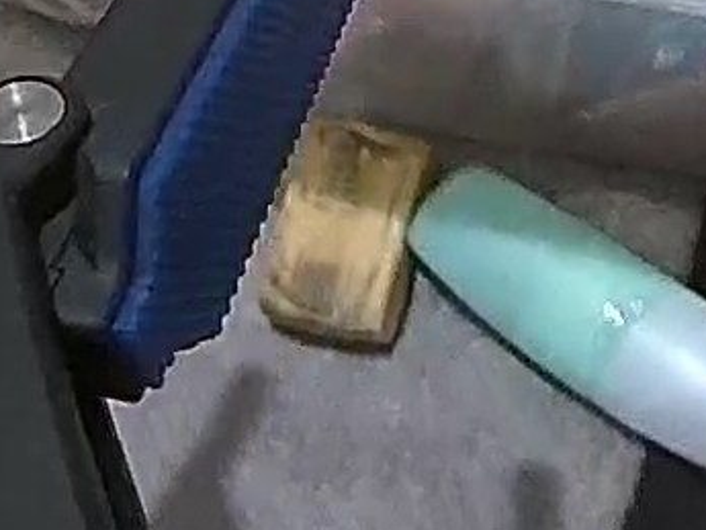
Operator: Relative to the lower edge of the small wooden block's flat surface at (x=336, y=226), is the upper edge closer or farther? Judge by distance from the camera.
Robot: Farther
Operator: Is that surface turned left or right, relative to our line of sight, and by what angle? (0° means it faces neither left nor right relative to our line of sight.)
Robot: Left by 18°
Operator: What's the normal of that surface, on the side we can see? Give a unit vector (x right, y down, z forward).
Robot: [-0.28, -0.37, -0.89]
